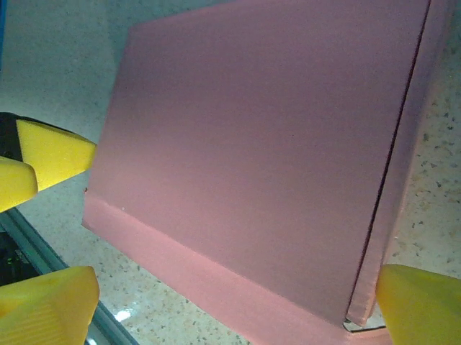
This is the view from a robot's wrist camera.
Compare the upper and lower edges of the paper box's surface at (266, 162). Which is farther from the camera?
The upper edge
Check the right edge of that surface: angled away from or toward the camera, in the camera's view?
Toward the camera
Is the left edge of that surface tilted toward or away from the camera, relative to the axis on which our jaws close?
Away from the camera
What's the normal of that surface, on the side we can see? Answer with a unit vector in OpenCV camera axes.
[-0.60, -0.20, -0.77]
